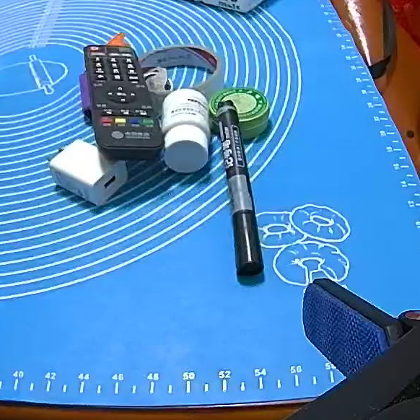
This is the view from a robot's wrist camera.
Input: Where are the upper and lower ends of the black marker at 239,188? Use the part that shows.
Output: 224,101 and 252,276
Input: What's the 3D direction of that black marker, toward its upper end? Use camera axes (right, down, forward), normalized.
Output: x=-0.10, y=-0.83, z=0.54
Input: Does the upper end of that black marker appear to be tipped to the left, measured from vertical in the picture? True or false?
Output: true
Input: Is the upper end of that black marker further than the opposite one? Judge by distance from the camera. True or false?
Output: true
